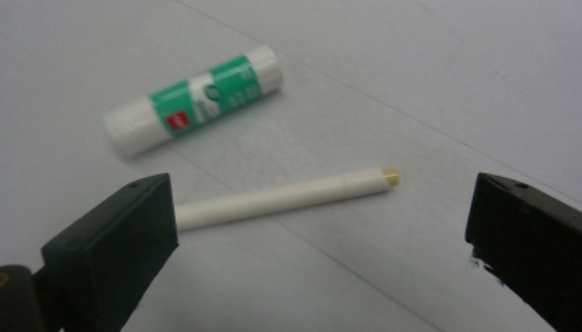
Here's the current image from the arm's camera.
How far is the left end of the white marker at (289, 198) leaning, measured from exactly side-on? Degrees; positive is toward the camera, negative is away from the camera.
-2
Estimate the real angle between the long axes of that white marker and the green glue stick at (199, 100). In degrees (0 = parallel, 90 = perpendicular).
17 deg
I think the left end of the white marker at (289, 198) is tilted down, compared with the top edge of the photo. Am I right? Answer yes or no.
yes
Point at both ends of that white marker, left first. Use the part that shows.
(176, 219) and (399, 176)
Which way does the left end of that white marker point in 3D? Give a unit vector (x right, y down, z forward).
x=-0.98, y=0.19, z=0.00
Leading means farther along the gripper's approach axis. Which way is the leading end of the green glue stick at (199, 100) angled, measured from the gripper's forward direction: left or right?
right
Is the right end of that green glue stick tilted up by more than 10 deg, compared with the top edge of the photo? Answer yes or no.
yes
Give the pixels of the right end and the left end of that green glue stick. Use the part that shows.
(278, 64) and (113, 140)
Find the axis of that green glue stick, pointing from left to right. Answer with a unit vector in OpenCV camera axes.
x=0.89, y=-0.45, z=0.12
